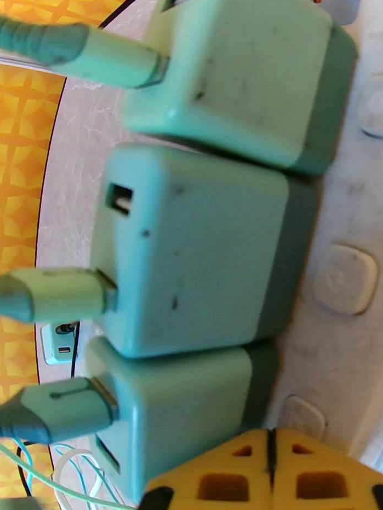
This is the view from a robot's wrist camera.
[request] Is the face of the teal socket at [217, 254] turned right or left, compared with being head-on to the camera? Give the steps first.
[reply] Normal (right, down, forward): [0.49, 0.28, -0.83]
Result: right
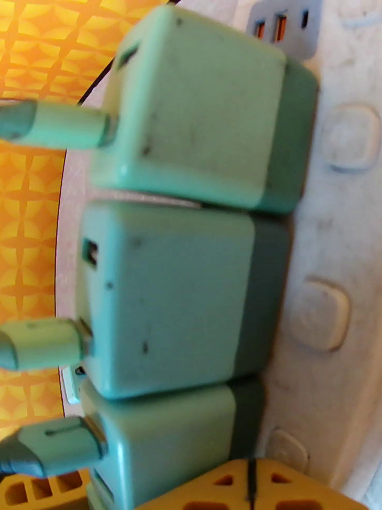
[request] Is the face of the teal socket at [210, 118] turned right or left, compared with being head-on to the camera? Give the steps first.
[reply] Normal (right, down, forward): [0.41, 0.14, -0.90]
Result: right
